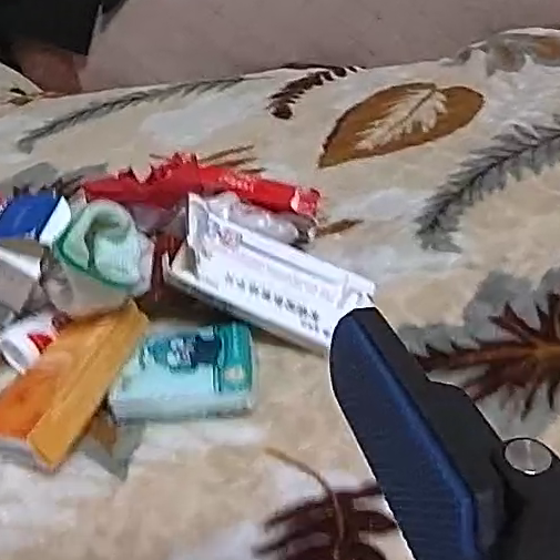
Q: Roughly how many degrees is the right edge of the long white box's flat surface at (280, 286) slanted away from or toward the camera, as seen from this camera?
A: away from the camera by 21 deg
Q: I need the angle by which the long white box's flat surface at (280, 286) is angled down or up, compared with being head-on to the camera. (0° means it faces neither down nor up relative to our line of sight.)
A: up by 31 deg
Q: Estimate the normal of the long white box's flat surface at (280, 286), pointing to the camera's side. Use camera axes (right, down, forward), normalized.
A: (0.31, -0.50, -0.81)
